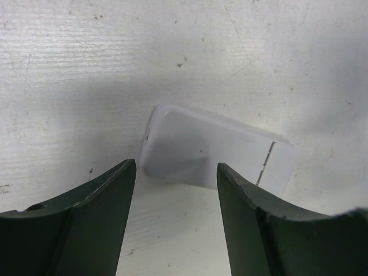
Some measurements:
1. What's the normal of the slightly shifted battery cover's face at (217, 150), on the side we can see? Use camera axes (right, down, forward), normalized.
[0.36, 0.17, -0.92]
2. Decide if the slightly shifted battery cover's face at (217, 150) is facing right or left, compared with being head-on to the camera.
Right.
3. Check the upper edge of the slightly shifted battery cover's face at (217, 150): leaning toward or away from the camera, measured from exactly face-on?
Toward the camera.
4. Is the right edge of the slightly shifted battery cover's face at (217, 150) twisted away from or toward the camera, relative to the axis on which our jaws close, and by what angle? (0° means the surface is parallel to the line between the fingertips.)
Away from the camera by 22 degrees.
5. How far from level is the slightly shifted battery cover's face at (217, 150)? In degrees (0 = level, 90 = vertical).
3 degrees.
